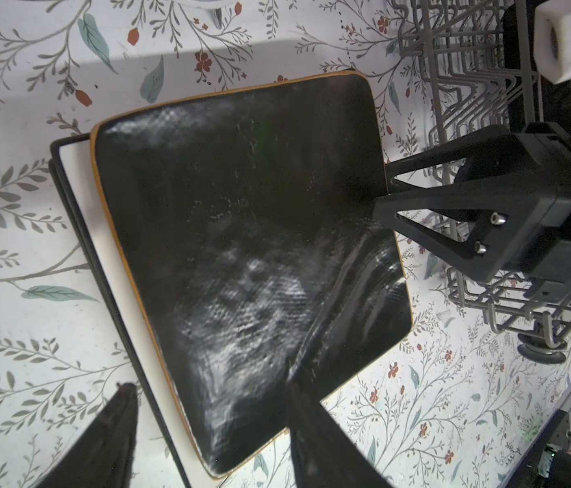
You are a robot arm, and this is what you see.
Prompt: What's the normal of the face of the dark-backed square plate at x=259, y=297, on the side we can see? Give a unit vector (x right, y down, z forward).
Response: (0.62, 0.05, -0.78)

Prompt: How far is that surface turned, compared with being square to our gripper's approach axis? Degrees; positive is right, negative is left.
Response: 25

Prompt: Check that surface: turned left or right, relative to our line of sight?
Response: right

